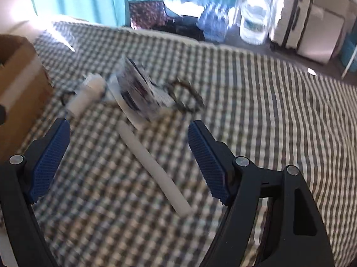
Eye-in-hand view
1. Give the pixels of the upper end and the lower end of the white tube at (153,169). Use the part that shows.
(118,122) and (190,213)
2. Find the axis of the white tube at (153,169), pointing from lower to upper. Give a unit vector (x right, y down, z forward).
[-0.65, -0.69, 0.32]
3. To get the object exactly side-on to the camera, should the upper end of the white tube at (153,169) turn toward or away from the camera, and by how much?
turn it toward the camera by 16°
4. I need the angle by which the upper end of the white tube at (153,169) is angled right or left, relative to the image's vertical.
left by 38°
